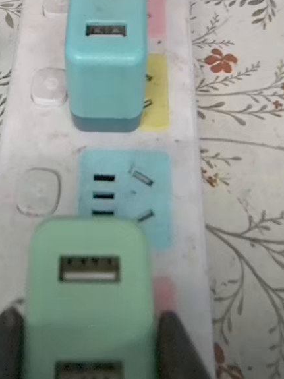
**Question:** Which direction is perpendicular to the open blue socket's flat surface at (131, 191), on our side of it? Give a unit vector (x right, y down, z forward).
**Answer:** x=0.05, y=-0.32, z=-0.95

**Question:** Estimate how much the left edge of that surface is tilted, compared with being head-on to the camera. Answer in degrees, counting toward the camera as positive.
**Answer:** 2

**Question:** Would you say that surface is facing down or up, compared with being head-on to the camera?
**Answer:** Up

